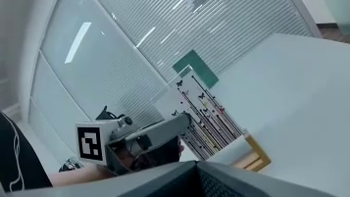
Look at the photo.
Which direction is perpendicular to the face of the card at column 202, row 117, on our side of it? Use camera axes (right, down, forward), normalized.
[-0.25, 0.04, -0.97]
